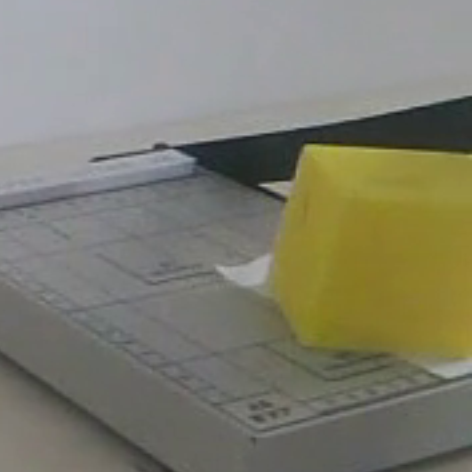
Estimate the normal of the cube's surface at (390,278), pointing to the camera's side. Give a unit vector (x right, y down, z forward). x=0.19, y=0.39, z=-0.90
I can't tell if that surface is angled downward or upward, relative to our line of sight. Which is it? down
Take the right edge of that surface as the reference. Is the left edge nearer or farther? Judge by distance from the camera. nearer
